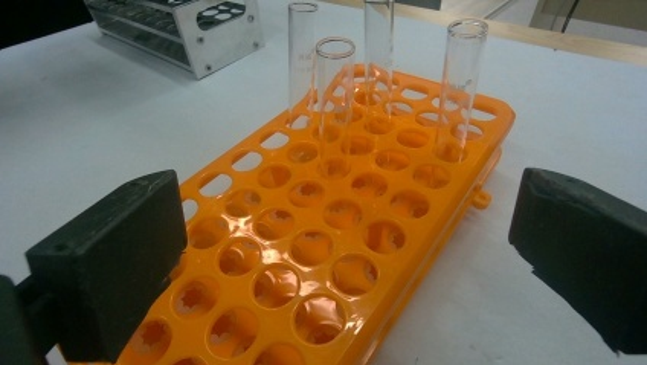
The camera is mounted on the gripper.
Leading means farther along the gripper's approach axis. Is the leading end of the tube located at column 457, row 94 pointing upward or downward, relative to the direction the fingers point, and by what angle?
down by 59°
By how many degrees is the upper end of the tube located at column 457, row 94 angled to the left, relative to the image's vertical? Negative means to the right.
-9
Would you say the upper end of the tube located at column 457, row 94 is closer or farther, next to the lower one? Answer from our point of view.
closer
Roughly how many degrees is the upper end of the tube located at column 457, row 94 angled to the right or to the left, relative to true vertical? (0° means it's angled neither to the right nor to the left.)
left by 4°
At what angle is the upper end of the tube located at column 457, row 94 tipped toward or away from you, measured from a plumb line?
toward by 5°
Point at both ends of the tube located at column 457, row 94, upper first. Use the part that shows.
column 468, row 19 and column 447, row 161
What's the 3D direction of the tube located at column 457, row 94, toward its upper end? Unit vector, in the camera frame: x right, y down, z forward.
[-0.17, -0.65, -0.74]
